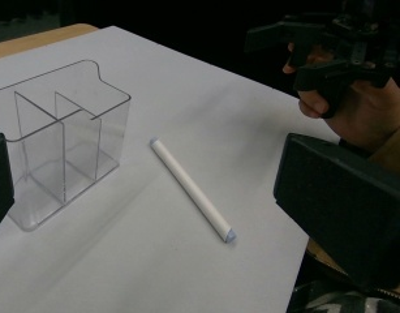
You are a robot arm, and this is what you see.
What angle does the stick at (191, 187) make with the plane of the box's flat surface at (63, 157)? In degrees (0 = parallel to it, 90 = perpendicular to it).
65°.

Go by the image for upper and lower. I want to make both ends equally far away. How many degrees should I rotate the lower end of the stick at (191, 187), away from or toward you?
Turn it away from me by 29°.

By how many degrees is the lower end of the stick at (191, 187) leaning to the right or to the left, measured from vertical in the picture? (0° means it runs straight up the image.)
Right by 38°.

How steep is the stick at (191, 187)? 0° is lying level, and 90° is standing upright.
0°.

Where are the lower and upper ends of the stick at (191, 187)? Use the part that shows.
(232, 240) and (152, 139)

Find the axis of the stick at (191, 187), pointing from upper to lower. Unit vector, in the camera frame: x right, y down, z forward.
(0.57, 0.64, -0.52)

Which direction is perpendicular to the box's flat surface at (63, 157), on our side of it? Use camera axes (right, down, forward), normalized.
(0.83, 0.53, -0.19)

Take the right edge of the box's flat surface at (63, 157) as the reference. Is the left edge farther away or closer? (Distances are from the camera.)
Closer.

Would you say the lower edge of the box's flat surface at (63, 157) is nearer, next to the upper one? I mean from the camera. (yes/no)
No.

